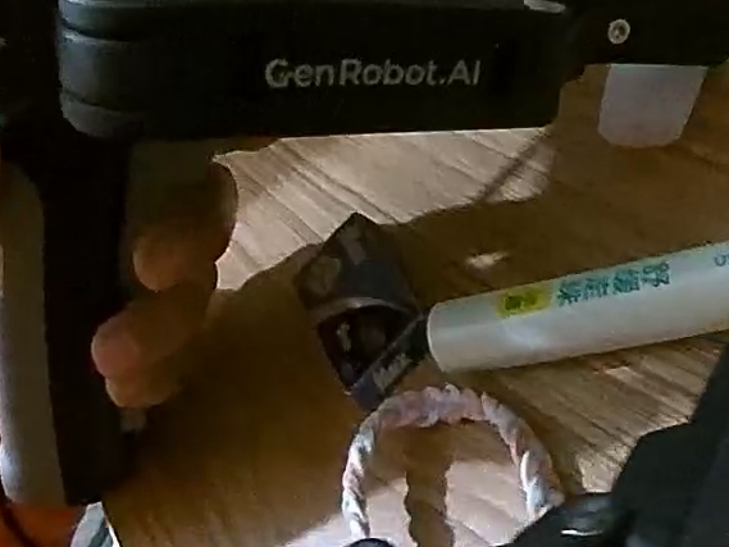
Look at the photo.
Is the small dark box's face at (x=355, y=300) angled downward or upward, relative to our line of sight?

Upward

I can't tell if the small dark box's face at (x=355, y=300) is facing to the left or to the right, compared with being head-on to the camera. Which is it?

To the left

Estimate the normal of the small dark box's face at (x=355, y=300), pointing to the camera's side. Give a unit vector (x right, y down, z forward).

x=-0.61, y=-0.49, z=-0.62

